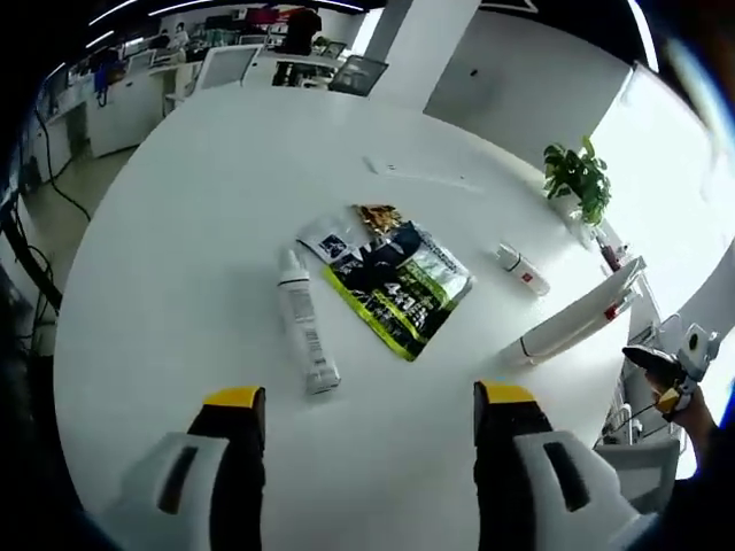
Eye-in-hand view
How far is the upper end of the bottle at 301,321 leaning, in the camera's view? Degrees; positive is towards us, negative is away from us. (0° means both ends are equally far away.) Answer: -27
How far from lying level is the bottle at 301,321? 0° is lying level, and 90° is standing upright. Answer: 1 degree
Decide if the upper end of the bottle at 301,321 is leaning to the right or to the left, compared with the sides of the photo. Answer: left
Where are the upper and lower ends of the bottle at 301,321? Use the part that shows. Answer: 286,249 and 322,392
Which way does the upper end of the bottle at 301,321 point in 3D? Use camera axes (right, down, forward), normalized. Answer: (-0.34, -0.80, 0.50)
